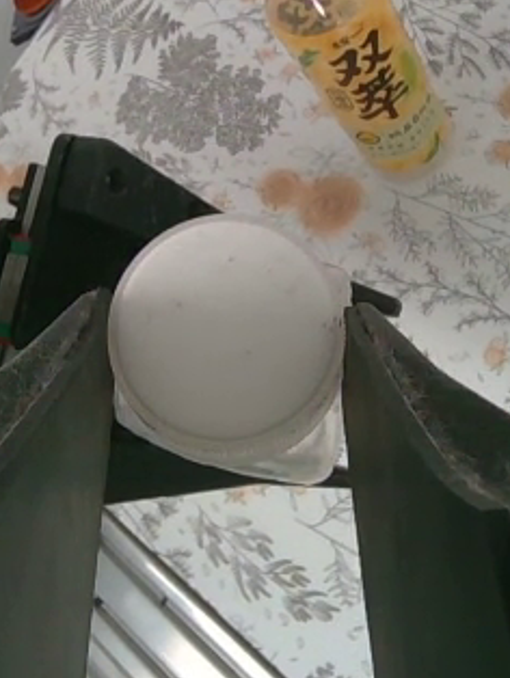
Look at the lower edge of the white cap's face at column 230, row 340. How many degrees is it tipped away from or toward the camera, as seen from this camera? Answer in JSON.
{"direction": "away", "degrees": 5}

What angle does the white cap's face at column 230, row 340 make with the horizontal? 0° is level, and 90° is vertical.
31°.

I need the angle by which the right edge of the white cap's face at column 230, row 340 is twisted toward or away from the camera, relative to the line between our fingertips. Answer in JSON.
{"direction": "toward", "degrees": 3}

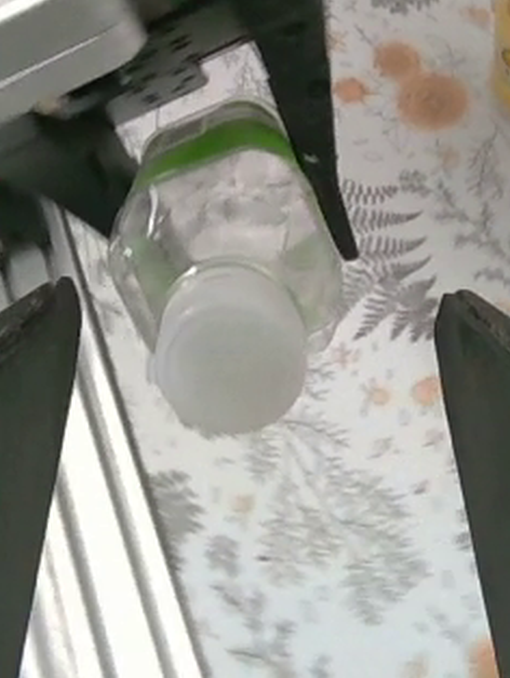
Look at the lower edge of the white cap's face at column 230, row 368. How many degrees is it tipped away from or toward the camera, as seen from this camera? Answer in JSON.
{"direction": "away", "degrees": 29}

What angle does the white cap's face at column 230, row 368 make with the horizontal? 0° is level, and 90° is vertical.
48°.

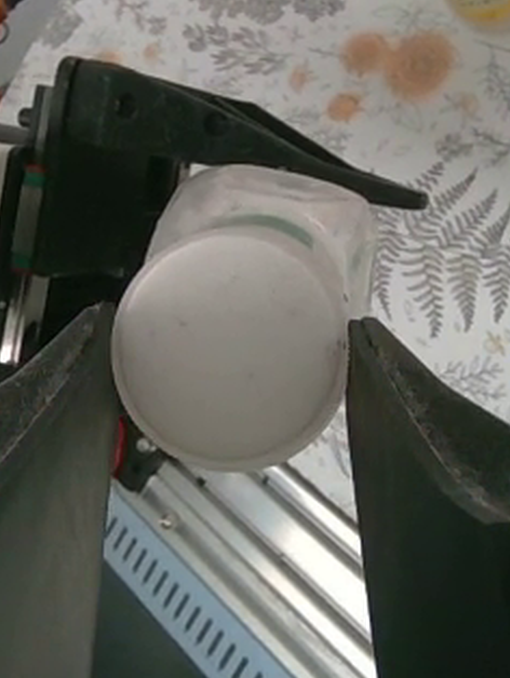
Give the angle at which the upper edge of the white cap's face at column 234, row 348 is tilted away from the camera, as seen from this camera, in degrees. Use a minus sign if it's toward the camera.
-13

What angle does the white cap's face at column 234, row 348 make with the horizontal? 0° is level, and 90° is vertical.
37°.

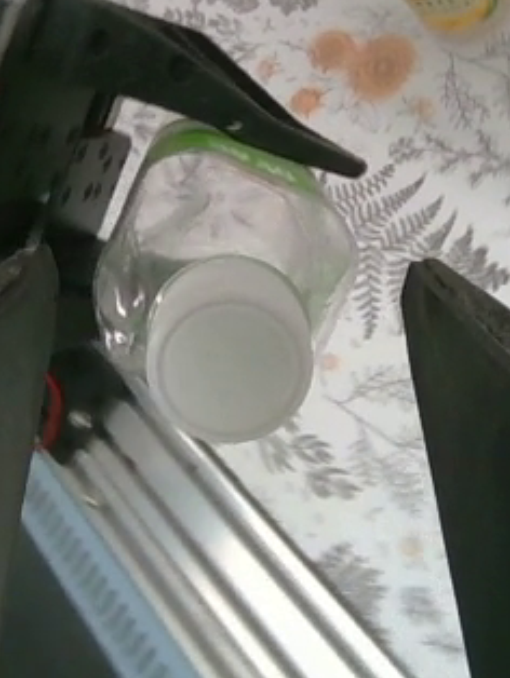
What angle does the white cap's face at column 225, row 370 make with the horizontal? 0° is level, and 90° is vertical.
48°.

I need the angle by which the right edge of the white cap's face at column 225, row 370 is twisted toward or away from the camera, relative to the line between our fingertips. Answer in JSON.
{"direction": "away", "degrees": 3}

